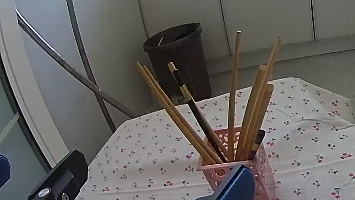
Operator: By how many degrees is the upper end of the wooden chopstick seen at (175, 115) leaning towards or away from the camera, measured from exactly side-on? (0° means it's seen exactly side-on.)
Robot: 7° towards the camera.
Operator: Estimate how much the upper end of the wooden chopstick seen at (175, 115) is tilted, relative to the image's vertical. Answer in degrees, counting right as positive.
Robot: -37
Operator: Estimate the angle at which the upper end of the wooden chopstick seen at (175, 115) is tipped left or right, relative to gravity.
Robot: 16° left.
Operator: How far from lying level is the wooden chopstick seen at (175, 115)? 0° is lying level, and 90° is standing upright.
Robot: 64°.
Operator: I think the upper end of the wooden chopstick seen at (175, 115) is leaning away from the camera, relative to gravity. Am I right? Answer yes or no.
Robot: Yes.
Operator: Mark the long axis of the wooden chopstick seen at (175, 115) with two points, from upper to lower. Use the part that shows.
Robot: (138, 62) and (216, 165)
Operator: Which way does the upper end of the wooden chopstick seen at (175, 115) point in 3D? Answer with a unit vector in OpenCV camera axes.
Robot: (-0.63, -0.78, -0.08)
